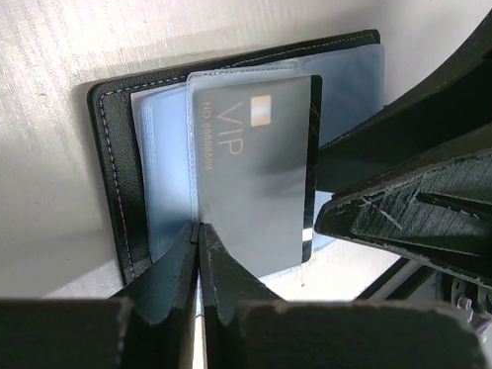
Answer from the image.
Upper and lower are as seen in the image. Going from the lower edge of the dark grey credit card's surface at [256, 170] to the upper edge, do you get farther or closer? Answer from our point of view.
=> Closer
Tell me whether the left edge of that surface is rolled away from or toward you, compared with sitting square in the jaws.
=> Toward
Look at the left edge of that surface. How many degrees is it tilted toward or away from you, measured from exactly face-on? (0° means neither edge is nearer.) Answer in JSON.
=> {"direction": "toward", "degrees": 36}
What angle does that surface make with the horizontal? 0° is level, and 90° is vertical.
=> 10 deg
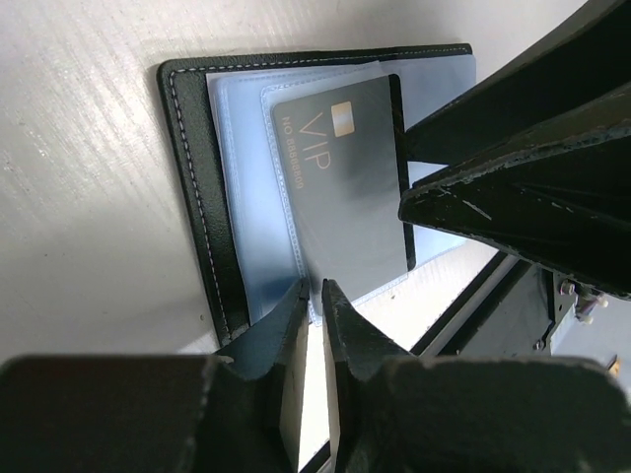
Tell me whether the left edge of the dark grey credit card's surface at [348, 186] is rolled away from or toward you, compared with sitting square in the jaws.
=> Toward
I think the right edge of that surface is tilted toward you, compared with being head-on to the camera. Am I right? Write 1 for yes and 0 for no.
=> 0
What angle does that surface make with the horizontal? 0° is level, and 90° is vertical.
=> 1 deg
